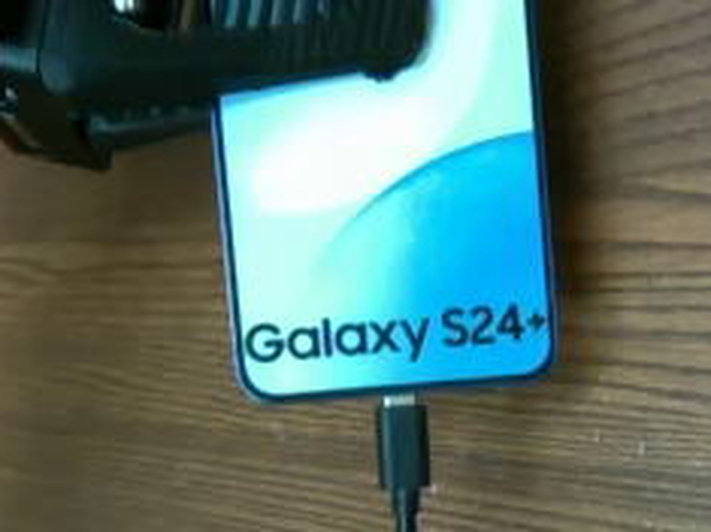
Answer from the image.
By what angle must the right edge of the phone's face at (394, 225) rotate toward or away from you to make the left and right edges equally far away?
Turn it toward me by 6°.
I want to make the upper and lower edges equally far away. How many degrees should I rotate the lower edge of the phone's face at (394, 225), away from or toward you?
Turn it away from me by 12°.
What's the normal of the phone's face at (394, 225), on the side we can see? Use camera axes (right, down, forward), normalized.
[0.07, -0.17, -0.98]
